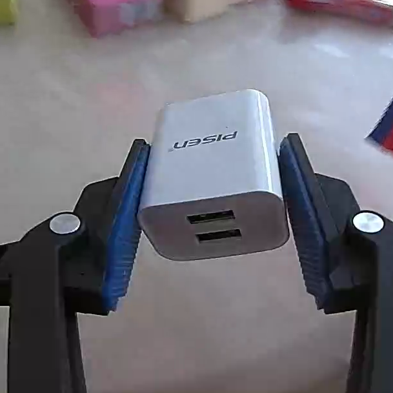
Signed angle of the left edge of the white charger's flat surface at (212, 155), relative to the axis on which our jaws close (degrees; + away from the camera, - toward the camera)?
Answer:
9
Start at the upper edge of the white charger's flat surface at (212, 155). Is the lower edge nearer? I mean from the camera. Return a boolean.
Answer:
true
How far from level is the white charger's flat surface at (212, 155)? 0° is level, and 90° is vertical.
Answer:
21 degrees
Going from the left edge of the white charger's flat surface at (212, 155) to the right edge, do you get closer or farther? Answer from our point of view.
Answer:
closer
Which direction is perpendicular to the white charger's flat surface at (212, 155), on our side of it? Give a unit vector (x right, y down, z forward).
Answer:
[-0.17, -0.65, -0.74]
